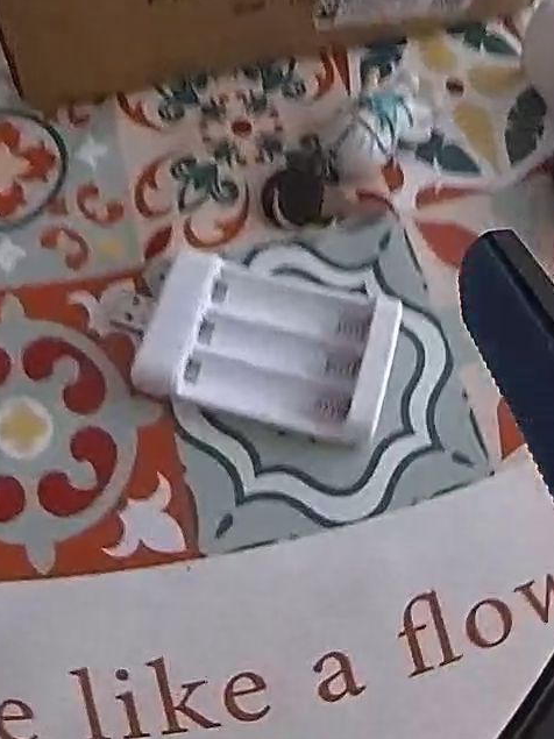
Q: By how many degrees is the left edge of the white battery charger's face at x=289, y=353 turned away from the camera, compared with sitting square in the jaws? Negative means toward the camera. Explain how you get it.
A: Normal (right, down, forward): x=-0.01, y=-0.26, z=-0.96
Line between the fingertips: x=0.99, y=-0.03, z=0.13
Result: 7
